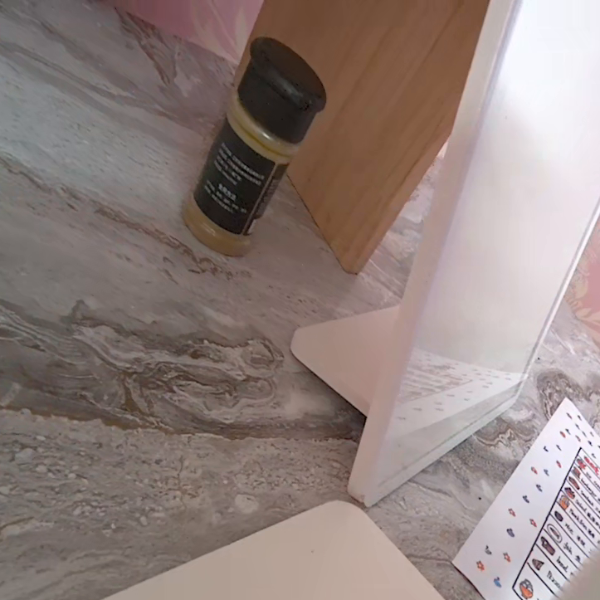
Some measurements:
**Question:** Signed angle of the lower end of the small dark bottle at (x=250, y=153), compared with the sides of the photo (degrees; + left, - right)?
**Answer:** 25

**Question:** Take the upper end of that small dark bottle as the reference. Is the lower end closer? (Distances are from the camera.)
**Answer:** no

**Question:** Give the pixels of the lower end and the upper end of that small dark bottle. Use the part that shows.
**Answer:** (x=206, y=244) and (x=297, y=54)

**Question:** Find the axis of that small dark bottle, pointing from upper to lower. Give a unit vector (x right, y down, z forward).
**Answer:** [-0.49, 0.70, 0.52]

